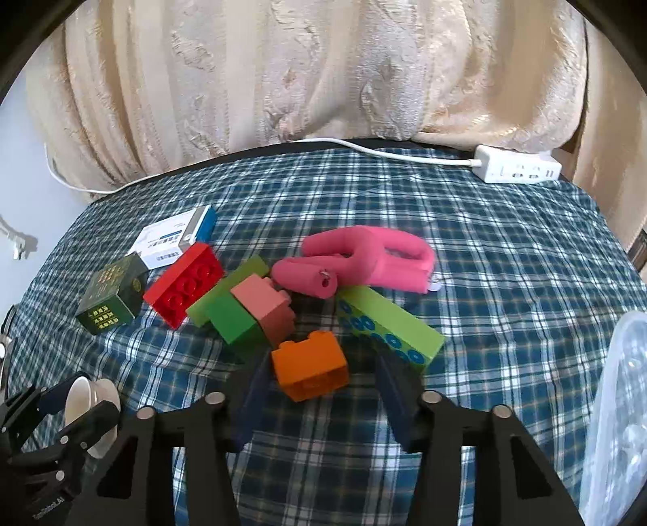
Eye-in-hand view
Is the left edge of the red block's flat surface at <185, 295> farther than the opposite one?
No
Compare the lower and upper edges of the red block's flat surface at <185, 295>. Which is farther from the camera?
Lower
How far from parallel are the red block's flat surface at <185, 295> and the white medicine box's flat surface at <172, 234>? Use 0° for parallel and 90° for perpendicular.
87°
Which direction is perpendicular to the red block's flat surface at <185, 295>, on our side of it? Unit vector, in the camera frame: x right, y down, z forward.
x=0.85, y=0.24, z=-0.46
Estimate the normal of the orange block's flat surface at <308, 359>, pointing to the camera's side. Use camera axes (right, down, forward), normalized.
x=-0.10, y=-0.68, z=-0.72
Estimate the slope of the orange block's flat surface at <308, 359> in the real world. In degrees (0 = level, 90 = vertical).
1°
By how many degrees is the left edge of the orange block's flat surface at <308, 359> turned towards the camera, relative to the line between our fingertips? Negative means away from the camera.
-6
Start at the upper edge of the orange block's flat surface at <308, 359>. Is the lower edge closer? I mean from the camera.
Yes
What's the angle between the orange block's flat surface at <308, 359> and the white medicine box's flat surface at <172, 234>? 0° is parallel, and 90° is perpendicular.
2°
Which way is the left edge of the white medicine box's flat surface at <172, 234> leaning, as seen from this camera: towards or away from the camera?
Away
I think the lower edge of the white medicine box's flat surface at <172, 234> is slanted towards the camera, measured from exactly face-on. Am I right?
Yes
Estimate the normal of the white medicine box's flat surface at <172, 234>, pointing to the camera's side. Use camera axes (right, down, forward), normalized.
x=-0.13, y=-0.69, z=-0.71
